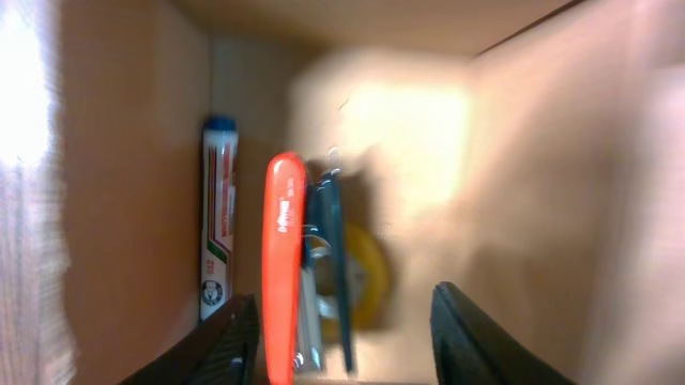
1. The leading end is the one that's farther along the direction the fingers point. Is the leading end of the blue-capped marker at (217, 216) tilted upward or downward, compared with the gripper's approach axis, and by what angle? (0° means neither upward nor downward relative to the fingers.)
up by 74 deg
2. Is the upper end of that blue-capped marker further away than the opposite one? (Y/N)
N
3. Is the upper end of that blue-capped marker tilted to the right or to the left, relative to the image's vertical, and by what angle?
right by 2 deg
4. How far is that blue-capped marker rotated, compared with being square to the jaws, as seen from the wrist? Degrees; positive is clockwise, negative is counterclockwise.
4
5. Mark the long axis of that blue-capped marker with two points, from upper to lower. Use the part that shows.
(220, 115) and (214, 322)
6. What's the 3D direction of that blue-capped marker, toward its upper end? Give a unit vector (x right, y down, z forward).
x=0.08, y=-0.99, z=-0.14
